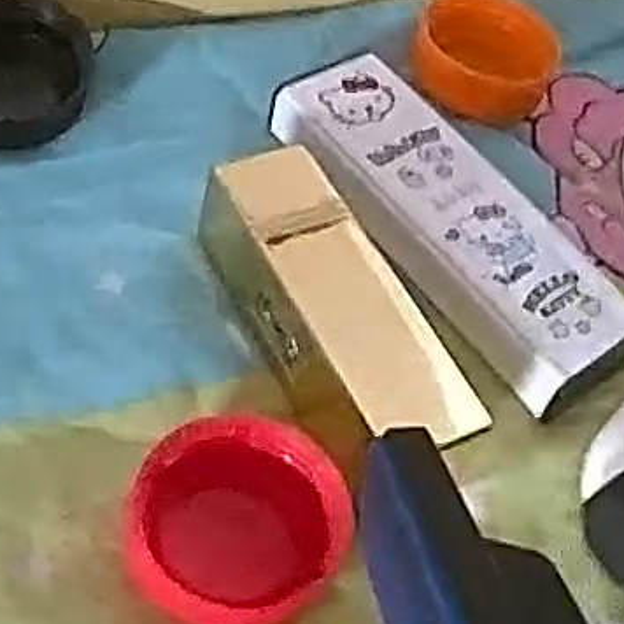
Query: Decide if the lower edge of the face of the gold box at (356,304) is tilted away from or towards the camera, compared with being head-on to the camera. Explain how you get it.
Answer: Normal (right, down, forward): (0.19, -0.59, -0.78)
Result: Towards.
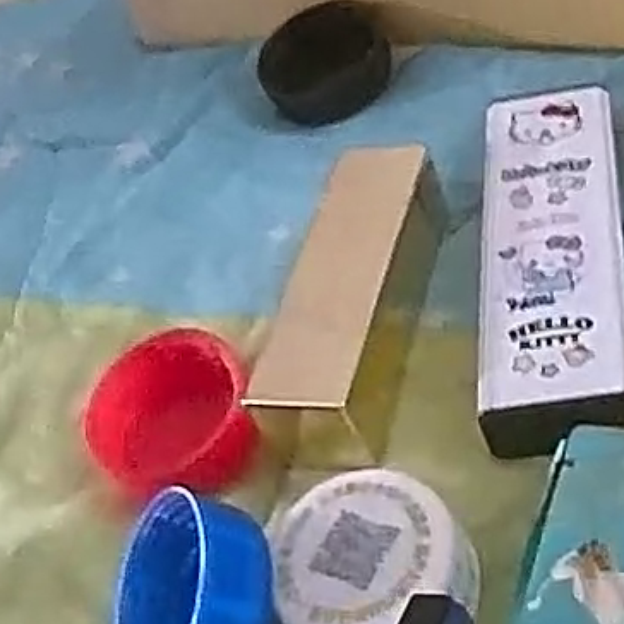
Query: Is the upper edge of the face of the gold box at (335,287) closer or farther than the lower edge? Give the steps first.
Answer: Normal (right, down, forward): (-0.31, -0.65, -0.69)
Result: Farther.
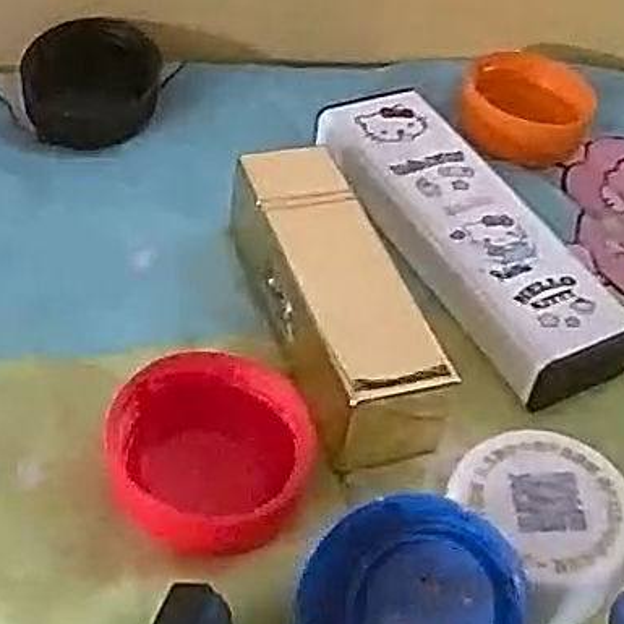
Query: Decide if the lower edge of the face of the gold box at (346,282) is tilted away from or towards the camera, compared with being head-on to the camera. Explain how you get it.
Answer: Normal (right, down, forward): (0.12, -0.69, -0.72)
Result: Towards.
